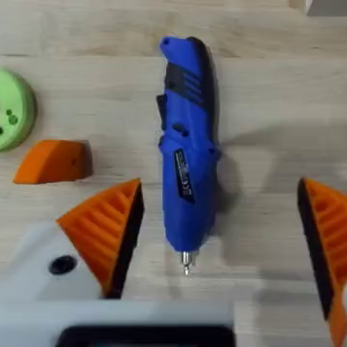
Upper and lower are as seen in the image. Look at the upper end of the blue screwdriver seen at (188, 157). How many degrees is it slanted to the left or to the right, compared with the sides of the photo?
0 degrees
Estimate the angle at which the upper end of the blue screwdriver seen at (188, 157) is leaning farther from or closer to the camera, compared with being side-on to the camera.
4 degrees farther
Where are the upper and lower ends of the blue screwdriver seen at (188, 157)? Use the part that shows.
(189, 37) and (187, 274)
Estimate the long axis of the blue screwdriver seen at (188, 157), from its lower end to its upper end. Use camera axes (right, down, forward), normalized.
[0.01, -1.00, 0.02]
